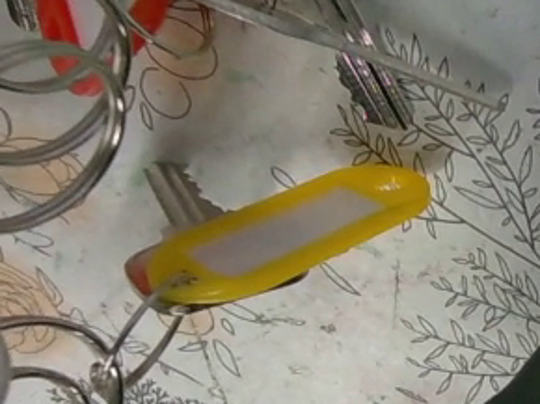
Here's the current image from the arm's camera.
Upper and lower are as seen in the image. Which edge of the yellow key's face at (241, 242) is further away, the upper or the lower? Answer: Upper
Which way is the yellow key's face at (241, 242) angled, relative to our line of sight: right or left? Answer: Left
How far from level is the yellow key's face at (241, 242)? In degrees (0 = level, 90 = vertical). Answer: 86°
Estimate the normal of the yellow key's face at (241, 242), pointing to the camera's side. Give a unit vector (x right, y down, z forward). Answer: x=-0.08, y=-0.85, z=-0.53
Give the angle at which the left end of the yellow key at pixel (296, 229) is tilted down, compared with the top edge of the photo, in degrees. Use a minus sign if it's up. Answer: 22
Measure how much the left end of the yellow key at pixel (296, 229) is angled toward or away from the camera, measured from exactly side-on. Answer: Toward by 23°
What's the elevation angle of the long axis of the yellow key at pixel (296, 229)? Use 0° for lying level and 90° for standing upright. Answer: 54°
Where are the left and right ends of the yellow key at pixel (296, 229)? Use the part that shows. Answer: (151, 288) and (426, 178)
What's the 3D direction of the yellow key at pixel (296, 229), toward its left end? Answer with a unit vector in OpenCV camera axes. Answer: x=-0.86, y=0.35, z=-0.37
